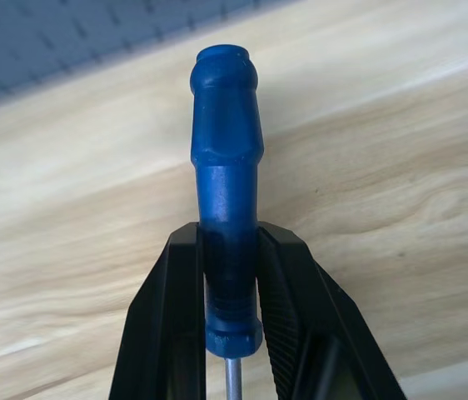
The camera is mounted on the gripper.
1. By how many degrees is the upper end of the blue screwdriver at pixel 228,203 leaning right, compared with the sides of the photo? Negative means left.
-3
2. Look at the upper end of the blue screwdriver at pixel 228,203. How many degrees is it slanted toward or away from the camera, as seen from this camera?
Toward the camera by 5°.
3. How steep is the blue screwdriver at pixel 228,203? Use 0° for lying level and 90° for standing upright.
26°.
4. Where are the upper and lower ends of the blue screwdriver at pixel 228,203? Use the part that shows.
221,45 and 235,362
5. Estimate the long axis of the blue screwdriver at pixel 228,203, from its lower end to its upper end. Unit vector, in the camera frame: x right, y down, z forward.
[-0.04, -1.00, -0.06]
